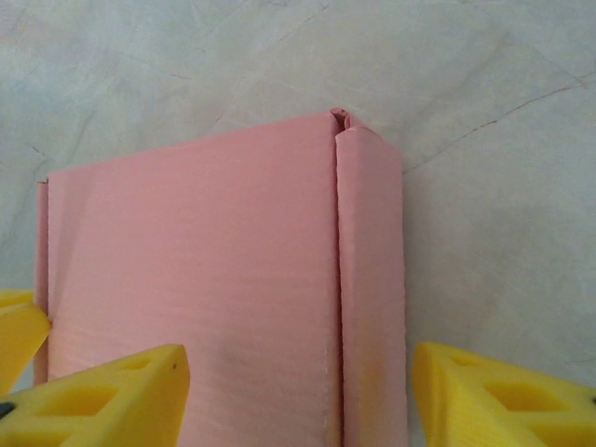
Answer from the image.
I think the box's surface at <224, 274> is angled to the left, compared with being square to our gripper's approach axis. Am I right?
yep
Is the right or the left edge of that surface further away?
left
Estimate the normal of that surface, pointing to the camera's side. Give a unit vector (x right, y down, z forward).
[-0.52, -0.05, -0.85]
